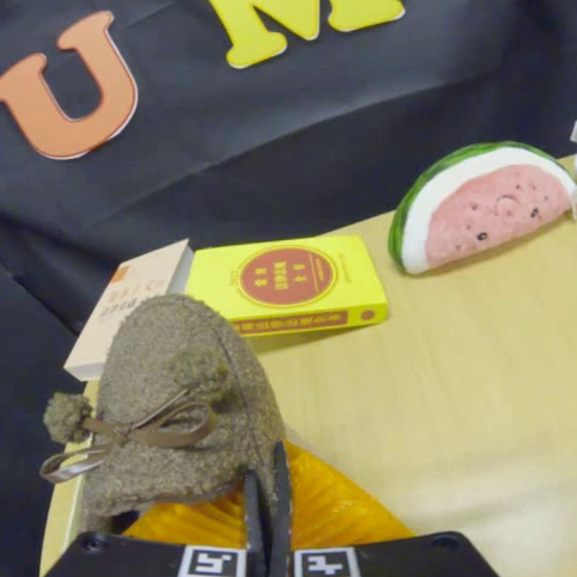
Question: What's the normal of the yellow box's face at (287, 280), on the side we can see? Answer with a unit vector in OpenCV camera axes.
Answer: (-0.08, -0.72, -0.69)

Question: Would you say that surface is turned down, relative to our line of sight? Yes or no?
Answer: no

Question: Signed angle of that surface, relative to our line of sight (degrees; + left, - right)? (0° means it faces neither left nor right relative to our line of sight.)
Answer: 7

